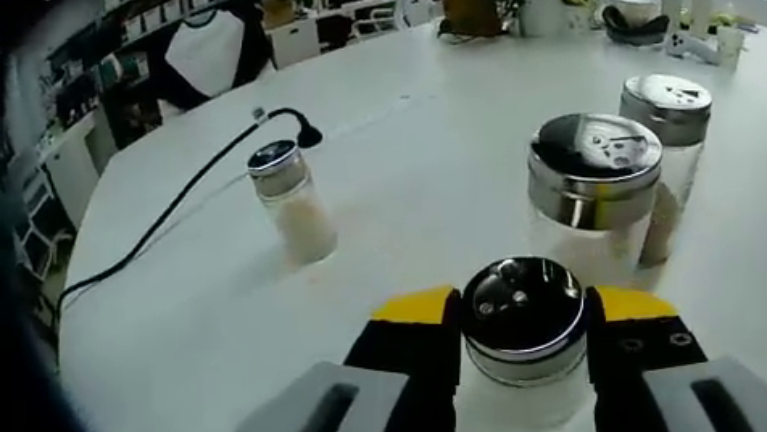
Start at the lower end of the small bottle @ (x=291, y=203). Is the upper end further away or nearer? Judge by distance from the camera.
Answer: nearer
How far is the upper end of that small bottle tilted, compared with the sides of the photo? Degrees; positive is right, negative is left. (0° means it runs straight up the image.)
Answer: -25
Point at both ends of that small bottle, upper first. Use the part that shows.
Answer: (x=267, y=145) and (x=320, y=259)
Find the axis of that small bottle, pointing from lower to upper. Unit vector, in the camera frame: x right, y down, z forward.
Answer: (-0.27, -0.76, -0.59)
